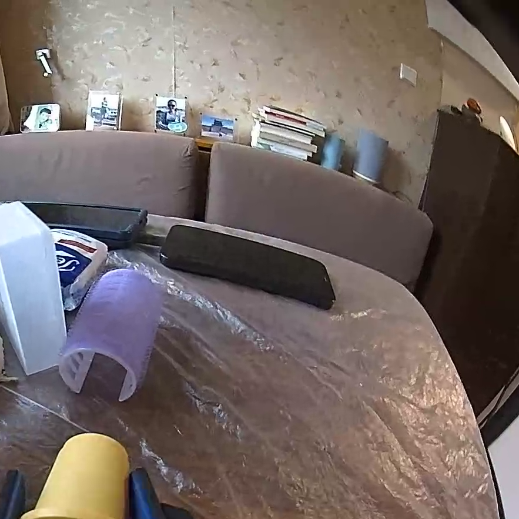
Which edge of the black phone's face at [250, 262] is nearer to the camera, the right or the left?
left
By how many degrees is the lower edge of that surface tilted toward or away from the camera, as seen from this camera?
toward by 62 deg
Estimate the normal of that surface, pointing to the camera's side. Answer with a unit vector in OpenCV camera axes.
[0.26, -0.86, -0.44]
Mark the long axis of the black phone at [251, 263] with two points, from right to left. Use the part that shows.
[337, 292] and [162, 242]
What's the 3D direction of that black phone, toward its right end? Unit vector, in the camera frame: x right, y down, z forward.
[0.97, 0.24, 0.10]
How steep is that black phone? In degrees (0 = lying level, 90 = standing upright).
0 deg
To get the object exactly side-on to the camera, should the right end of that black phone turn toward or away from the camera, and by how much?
turn it toward the camera by 5 deg
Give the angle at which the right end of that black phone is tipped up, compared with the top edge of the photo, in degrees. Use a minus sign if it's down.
-16
